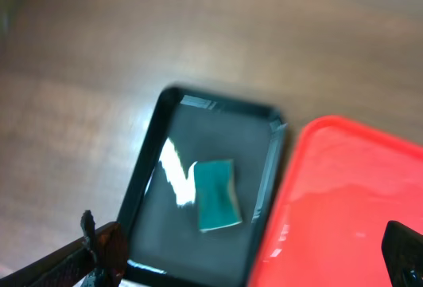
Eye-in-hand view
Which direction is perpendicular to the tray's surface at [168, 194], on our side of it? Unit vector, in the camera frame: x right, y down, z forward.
[-0.17, -0.22, -0.96]
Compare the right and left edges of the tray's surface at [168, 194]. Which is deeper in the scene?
the left edge
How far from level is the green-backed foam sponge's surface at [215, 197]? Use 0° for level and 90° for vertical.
1°
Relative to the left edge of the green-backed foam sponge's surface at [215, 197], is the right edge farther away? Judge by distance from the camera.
no
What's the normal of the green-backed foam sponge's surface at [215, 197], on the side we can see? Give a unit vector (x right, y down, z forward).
[-0.17, -0.22, -0.96]
